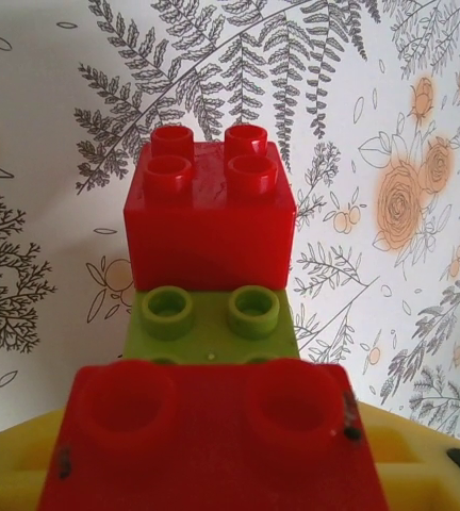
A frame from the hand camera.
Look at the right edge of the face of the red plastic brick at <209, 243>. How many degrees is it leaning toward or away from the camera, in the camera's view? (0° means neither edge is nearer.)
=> 0°
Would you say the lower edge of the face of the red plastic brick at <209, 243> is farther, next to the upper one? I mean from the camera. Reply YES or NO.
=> YES
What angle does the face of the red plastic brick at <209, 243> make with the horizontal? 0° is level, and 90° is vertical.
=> 45°
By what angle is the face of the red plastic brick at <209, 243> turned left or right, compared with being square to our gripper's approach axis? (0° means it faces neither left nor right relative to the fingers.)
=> 1° left
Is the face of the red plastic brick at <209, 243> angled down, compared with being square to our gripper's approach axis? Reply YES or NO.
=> YES
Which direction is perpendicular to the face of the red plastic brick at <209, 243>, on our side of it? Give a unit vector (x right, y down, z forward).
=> x=0.04, y=0.59, z=-0.80
